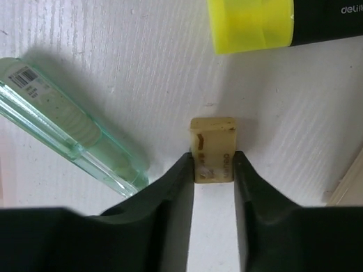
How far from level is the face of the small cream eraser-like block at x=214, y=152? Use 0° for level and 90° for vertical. 2 deg
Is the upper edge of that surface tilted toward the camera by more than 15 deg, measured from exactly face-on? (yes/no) yes
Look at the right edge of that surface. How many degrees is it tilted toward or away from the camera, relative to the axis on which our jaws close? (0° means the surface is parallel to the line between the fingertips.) away by 5 deg
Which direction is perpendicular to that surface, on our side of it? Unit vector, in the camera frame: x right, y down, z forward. (-0.04, 0.53, -0.85)
